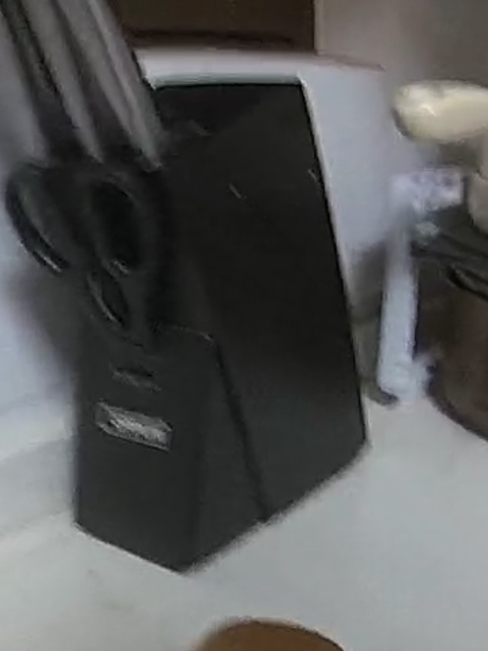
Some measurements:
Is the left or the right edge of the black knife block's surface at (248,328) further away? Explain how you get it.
Normal (right, down, forward): [0.78, 0.19, -0.59]
Result: The right edge.
